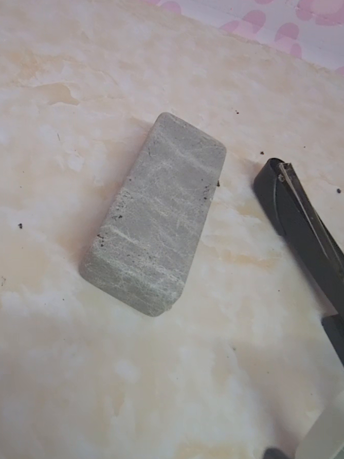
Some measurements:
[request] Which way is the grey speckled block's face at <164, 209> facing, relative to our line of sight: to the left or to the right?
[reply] Right.
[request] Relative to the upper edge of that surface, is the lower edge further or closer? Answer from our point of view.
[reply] Closer.
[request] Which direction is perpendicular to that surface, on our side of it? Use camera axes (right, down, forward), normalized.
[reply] [0.43, -0.55, -0.72]
